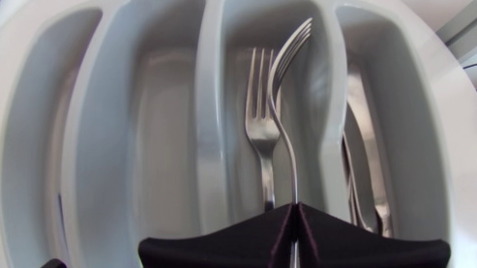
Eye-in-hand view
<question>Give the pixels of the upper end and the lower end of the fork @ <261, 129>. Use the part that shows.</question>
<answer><254, 47> and <271, 210></answer>
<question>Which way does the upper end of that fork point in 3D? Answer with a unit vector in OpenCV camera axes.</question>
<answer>(-0.08, -0.95, 0.29)</answer>
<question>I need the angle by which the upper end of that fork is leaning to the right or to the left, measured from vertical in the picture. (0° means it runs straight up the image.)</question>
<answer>Left by 6 deg</answer>
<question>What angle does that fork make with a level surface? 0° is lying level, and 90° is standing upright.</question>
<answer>2 deg</answer>
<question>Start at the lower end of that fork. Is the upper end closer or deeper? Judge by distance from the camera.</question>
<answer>Deeper</answer>
